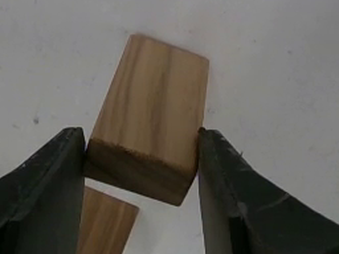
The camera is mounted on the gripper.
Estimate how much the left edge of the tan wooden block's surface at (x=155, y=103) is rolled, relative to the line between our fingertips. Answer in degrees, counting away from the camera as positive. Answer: -14
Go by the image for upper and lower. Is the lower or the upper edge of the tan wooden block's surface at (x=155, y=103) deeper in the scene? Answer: The upper edge
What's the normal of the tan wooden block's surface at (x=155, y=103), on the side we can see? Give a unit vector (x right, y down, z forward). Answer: x=0.25, y=-0.70, z=-0.67
